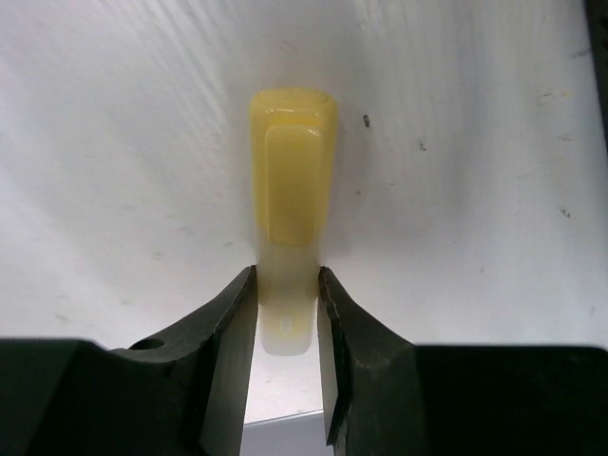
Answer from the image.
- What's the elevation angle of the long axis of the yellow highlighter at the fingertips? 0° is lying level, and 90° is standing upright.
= 3°
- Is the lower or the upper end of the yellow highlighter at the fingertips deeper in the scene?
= Lower
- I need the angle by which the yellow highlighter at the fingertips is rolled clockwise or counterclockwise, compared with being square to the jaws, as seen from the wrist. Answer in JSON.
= {"direction": "clockwise", "degrees": 3}
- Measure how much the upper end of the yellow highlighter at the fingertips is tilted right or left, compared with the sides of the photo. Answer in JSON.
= {"direction": "right", "degrees": 2}
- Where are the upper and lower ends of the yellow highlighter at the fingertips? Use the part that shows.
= (x=293, y=88) and (x=284, y=355)
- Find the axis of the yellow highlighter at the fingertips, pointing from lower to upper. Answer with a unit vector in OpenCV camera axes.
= x=0.05, y=-0.79, z=-0.62
